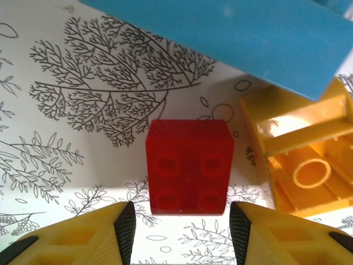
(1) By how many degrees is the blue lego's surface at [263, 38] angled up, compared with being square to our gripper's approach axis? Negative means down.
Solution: -1
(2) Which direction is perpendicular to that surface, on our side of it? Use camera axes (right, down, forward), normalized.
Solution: (-0.03, 0.45, -0.89)
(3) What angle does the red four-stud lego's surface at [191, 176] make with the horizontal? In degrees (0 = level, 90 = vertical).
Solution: 1°
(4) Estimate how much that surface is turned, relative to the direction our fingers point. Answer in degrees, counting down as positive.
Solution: -1
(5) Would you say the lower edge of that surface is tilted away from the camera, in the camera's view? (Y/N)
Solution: Y
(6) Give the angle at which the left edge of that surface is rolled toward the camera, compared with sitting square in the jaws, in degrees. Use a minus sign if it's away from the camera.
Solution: 1
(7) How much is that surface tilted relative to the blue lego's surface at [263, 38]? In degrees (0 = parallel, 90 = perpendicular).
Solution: 3°
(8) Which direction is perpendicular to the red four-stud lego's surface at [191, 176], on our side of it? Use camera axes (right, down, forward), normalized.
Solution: (0.00, 0.41, -0.91)
